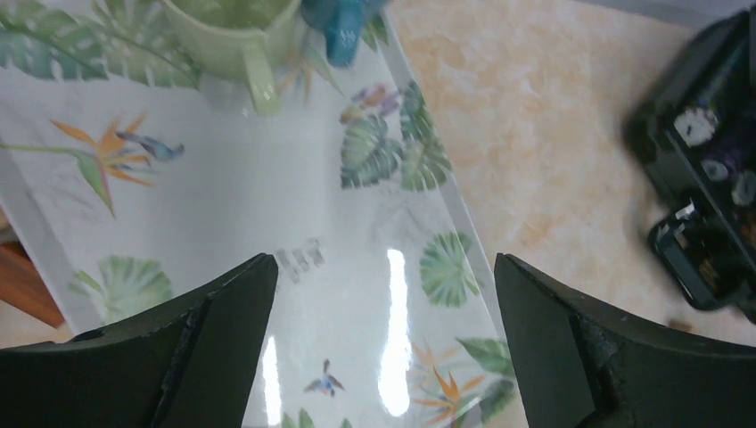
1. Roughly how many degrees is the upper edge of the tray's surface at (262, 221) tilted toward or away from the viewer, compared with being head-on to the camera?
Toward the viewer by 1 degree.
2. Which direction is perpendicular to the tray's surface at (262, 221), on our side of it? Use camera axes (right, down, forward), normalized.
x=0.30, y=0.00, z=-0.95
